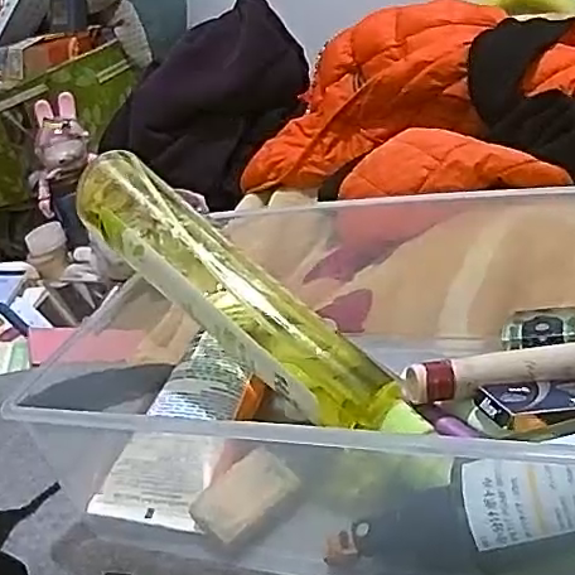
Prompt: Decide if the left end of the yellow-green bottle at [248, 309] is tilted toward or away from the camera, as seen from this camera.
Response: away from the camera

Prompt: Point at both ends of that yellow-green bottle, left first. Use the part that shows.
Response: [84, 169] and [415, 448]

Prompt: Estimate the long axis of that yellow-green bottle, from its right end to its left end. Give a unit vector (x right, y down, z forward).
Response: [-0.69, -0.55, 0.47]

